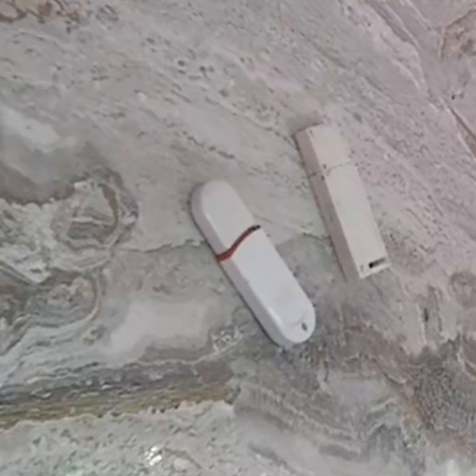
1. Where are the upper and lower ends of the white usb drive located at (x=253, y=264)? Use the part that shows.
(x=202, y=185) and (x=303, y=341)
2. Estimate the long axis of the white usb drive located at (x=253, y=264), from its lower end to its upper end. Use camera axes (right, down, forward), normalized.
[-0.55, -0.83, -0.14]
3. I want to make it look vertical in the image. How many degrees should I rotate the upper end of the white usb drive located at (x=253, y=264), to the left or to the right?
Turn it to the right by 33 degrees
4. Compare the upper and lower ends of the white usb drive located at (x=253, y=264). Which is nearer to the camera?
The upper end
